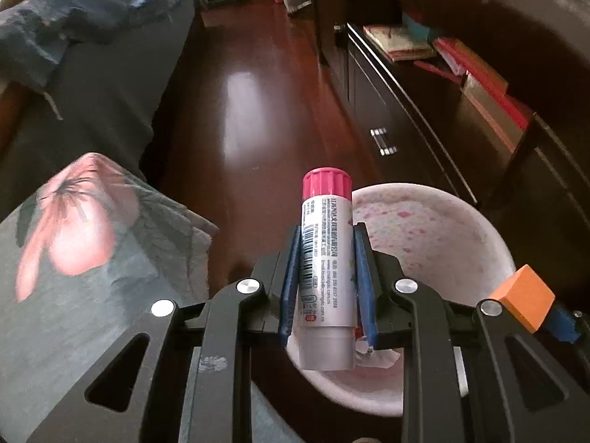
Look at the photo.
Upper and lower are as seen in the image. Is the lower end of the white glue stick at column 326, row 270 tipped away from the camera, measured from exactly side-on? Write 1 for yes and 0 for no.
0
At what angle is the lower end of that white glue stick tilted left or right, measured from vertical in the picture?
0 degrees
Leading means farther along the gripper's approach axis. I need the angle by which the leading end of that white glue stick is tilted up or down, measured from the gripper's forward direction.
42 degrees up
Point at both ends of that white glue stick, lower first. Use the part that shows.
column 325, row 370 and column 327, row 168
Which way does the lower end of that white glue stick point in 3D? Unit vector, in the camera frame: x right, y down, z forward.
(-0.05, 0.94, -0.35)
